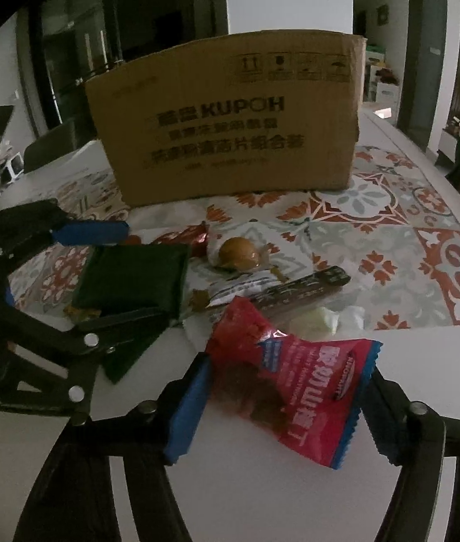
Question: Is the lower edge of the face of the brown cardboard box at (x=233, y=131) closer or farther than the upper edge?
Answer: farther

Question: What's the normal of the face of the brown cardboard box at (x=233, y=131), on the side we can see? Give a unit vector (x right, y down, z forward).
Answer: x=-0.10, y=0.78, z=-0.62

